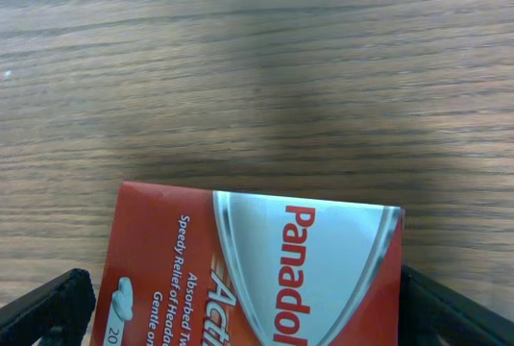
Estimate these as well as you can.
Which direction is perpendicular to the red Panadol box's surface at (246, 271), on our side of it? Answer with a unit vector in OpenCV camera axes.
x=-0.09, y=-0.15, z=-0.98

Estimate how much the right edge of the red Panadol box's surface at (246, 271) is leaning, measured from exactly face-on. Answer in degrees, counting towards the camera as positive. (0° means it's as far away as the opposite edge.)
7

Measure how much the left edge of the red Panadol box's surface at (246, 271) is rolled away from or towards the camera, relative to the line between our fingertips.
Away by 10 deg.

